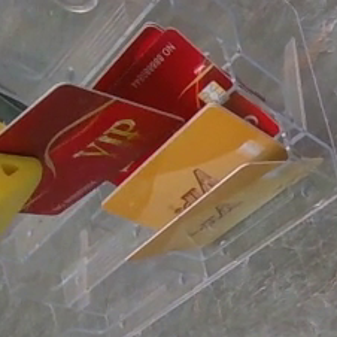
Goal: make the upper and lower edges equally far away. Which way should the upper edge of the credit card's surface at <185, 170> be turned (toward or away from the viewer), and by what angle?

turn it away from the viewer by 48°

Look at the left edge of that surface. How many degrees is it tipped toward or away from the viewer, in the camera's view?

toward the viewer by 1°

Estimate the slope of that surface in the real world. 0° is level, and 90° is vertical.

79°

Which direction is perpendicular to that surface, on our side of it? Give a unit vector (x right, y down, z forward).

x=-0.01, y=0.74, z=-0.67

